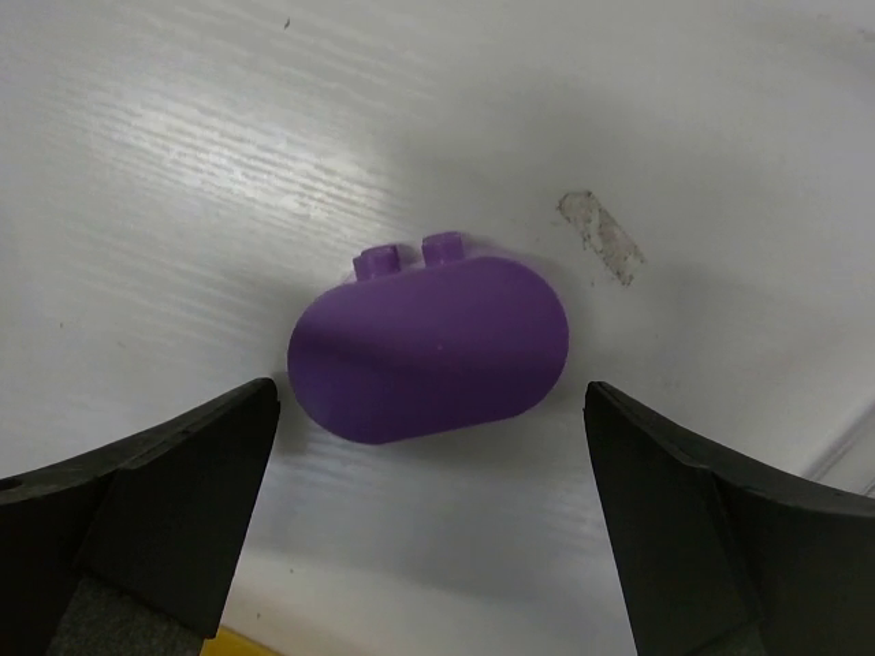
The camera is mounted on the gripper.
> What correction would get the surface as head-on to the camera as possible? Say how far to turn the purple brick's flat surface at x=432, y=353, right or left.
0°
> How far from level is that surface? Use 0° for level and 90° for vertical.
1°
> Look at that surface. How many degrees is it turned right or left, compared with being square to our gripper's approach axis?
right by 2°
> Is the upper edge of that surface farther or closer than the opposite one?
closer
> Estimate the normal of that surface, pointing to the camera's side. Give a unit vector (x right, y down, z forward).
x=0.00, y=0.24, z=-0.97
